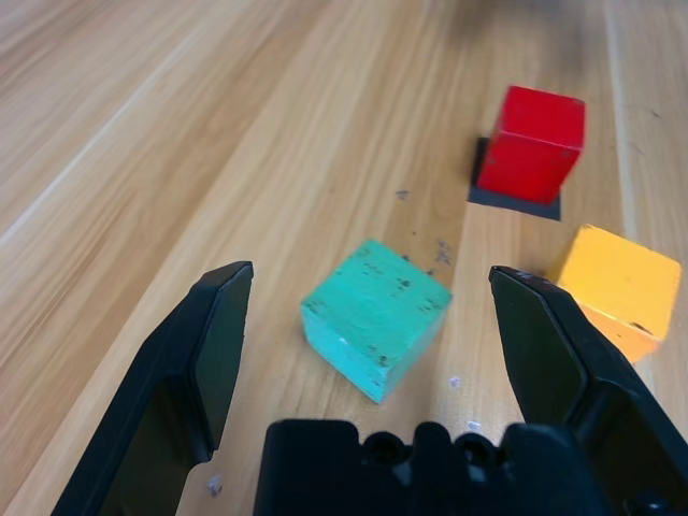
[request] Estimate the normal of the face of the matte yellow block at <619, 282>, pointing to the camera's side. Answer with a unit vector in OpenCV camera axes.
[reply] [-0.04, -0.57, -0.82]
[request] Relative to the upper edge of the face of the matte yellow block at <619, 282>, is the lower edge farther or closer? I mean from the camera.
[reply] closer
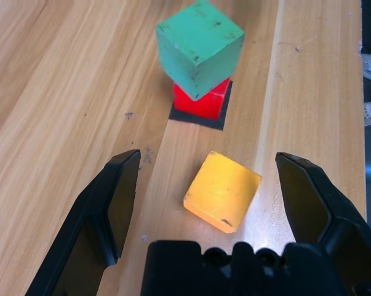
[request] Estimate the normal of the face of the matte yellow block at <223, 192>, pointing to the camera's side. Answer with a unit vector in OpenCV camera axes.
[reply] [-0.04, -0.38, -0.92]
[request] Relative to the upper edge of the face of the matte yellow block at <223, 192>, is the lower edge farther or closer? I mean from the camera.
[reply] closer
